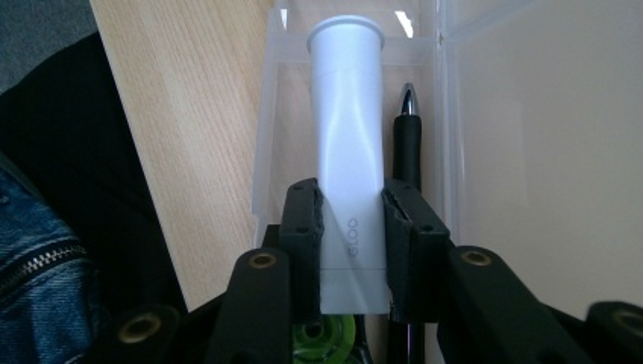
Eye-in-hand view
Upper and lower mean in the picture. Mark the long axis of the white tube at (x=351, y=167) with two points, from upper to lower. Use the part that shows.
(x=347, y=15) and (x=355, y=313)
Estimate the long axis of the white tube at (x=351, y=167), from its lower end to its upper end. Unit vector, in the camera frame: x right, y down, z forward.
[-0.01, -0.99, 0.12]
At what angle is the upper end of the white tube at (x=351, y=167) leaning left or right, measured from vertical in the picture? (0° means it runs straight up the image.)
2 deg left.
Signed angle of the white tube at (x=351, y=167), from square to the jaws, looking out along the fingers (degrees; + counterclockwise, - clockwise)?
1
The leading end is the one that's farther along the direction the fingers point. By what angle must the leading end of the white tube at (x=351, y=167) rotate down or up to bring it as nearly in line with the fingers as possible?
Turn it 65 deg down.
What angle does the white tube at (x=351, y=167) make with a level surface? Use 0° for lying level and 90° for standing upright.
3 deg.
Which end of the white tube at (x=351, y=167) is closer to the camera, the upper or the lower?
Lower.
